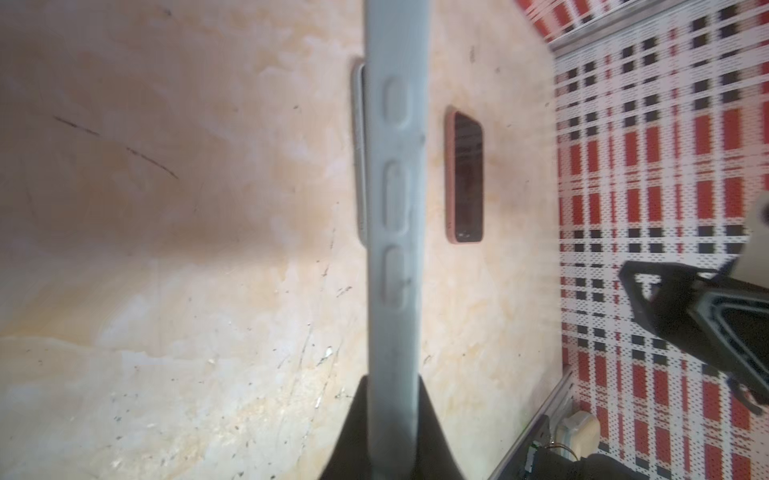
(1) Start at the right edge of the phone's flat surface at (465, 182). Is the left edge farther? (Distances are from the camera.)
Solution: Nope
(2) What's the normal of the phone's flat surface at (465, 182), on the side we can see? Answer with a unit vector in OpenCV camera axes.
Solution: [0.66, 0.01, -0.75]
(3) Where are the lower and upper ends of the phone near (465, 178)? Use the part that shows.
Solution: (464, 243) and (467, 106)
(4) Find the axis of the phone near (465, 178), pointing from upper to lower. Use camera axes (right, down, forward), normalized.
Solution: [-0.03, 1.00, -0.02]
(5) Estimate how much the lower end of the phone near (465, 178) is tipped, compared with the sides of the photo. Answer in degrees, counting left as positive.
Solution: 1
